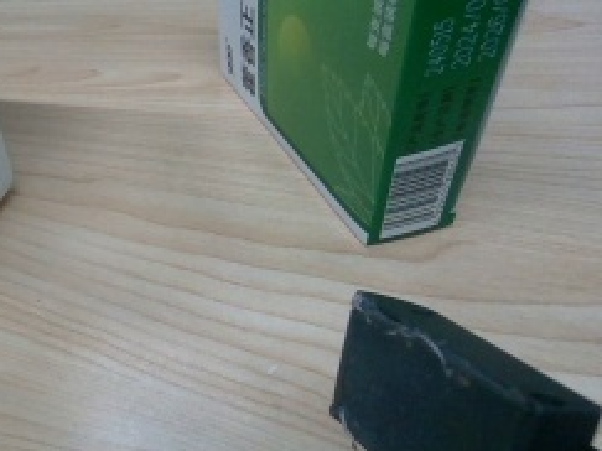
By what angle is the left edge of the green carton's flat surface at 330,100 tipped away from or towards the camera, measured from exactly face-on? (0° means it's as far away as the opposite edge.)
64° away from the camera
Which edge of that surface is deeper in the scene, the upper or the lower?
The lower edge
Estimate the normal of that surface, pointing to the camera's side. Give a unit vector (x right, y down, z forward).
[-0.90, 0.25, -0.35]
